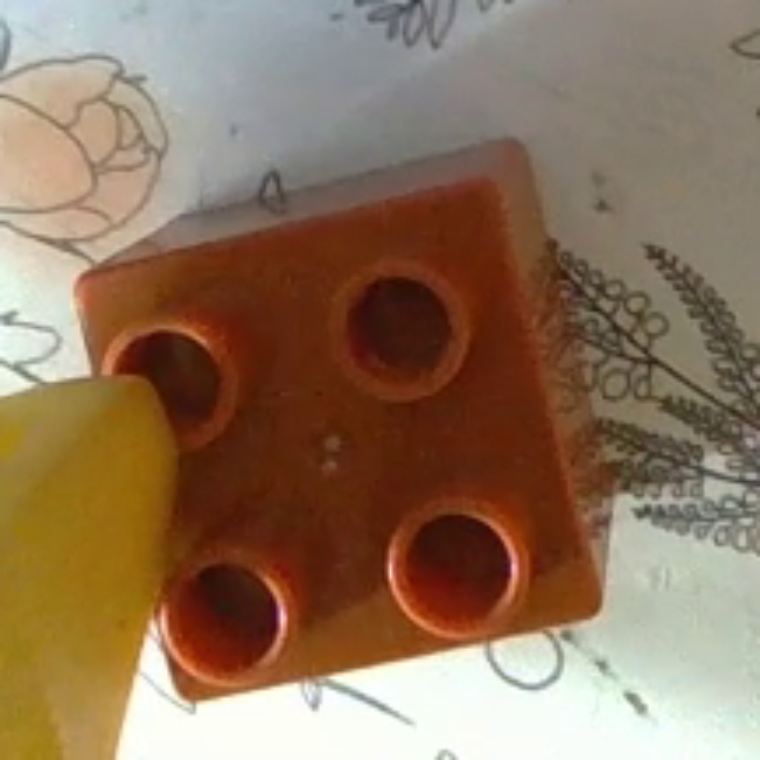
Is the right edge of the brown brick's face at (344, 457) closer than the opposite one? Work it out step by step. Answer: Normal (right, down, forward): x=-0.20, y=0.30, z=-0.93
Result: yes
